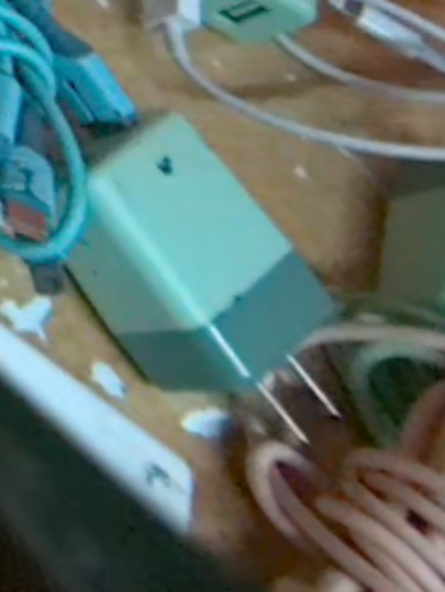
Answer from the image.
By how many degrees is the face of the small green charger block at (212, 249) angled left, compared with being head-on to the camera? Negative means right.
-46
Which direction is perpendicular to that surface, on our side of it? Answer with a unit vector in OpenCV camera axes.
(0.71, -0.19, -0.68)
